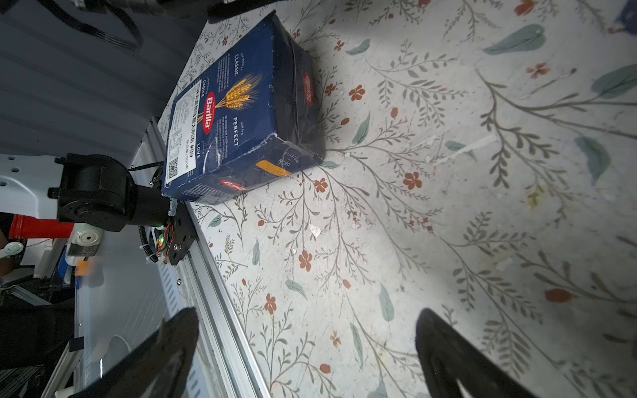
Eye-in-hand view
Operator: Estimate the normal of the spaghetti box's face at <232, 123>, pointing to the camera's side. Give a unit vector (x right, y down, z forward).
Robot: (-0.54, -0.18, -0.82)
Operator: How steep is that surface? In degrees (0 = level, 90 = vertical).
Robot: 1 degree
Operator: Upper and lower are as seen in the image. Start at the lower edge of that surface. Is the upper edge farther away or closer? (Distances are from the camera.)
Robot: Farther away
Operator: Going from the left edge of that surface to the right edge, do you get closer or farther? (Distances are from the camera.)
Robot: Closer
